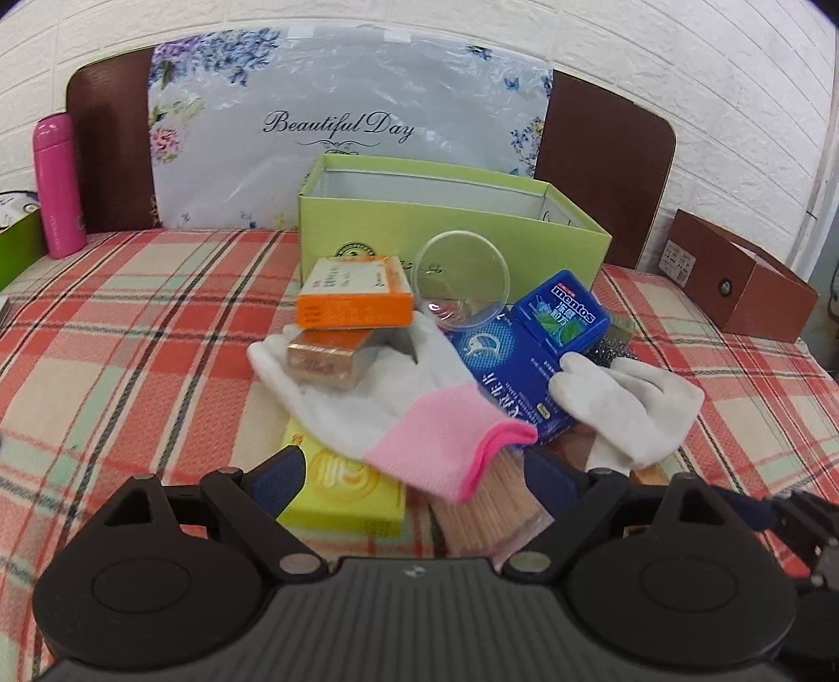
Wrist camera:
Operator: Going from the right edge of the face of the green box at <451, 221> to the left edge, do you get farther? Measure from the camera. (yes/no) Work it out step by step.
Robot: Normal (right, down, forward): (0.09, 0.65, -0.76)
Result: no
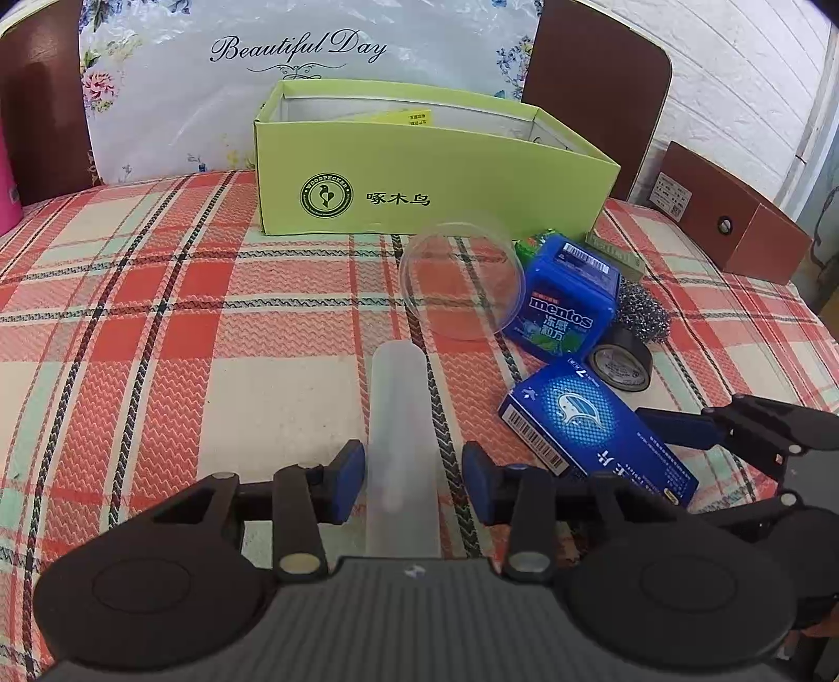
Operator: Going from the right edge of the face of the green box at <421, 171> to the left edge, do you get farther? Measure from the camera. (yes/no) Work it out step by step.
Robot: Normal (right, down, forward): (0.20, 0.76, -0.62)
Result: no
